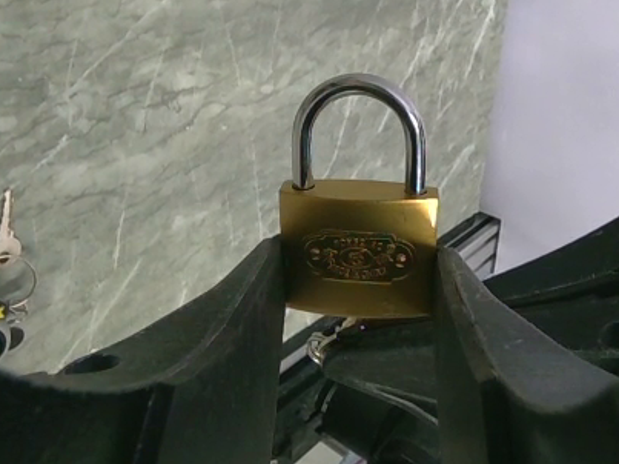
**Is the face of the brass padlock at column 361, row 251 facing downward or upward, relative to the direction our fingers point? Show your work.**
Normal (right, down, forward): (-0.15, 0.43, -0.89)
Fingers: (0.09, -0.82, 0.57)
Result: Up

